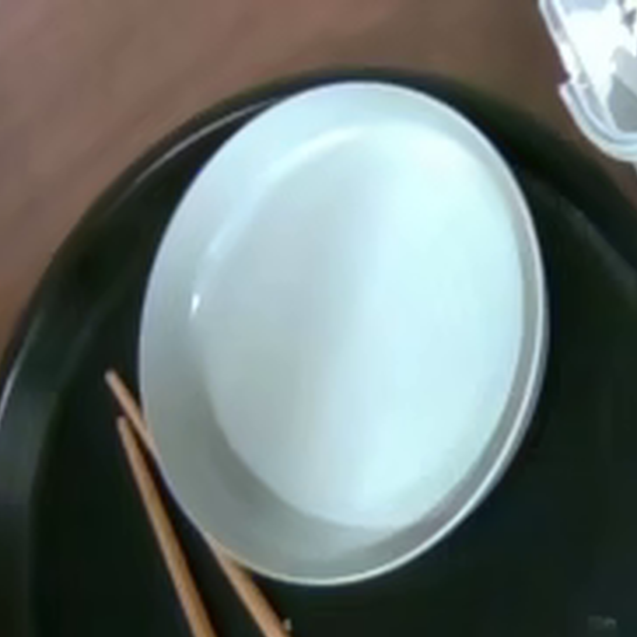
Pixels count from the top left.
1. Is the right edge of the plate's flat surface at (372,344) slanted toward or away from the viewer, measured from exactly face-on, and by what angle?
37 degrees toward the viewer
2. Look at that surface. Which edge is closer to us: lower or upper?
The lower edge
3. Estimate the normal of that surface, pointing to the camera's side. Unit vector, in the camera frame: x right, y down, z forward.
x=-0.62, y=-0.22, z=-0.75
